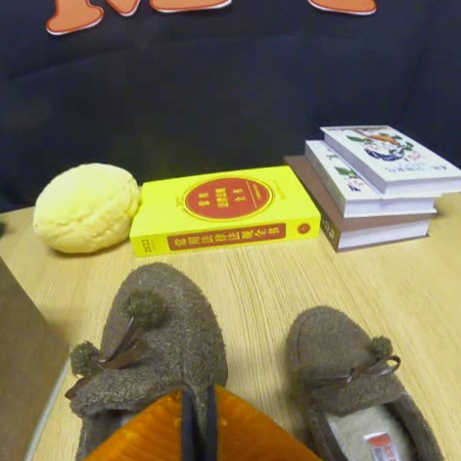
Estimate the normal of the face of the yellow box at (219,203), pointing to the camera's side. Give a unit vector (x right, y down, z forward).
(-0.07, -0.79, -0.61)
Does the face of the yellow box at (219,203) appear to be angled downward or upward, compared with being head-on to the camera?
Upward.
